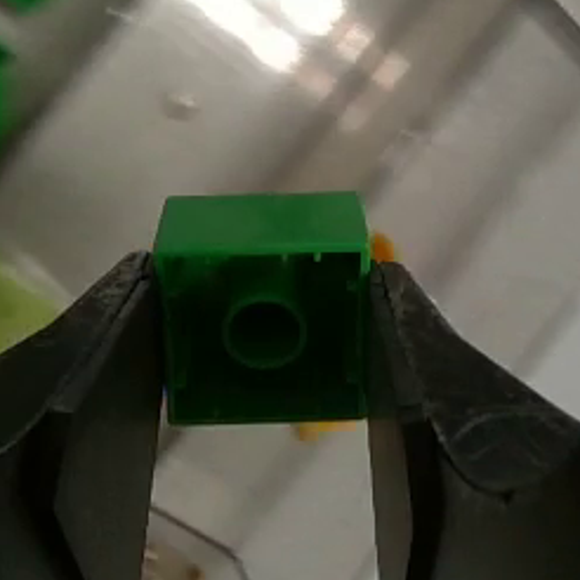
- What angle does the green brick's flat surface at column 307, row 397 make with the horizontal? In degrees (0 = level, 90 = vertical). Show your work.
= Normal (right, down, forward): x=0.06, y=0.40, z=-0.91
Up: x=0.31, y=0.31, z=-0.90
Result: 15°.
